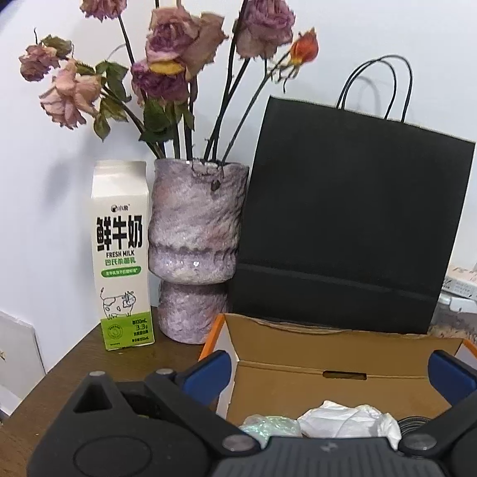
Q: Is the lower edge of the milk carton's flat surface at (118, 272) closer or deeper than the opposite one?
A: deeper
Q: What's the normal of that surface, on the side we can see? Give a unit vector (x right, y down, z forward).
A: [0.42, 0.24, -0.88]
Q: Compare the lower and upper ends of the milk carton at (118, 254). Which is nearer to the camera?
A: the upper end
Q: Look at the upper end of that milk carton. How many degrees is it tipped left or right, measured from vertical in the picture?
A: 2 degrees left
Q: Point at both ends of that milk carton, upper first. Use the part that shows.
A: (121, 160) and (128, 347)
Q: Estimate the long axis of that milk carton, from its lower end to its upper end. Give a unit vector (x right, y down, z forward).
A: [0.07, -0.98, -0.20]
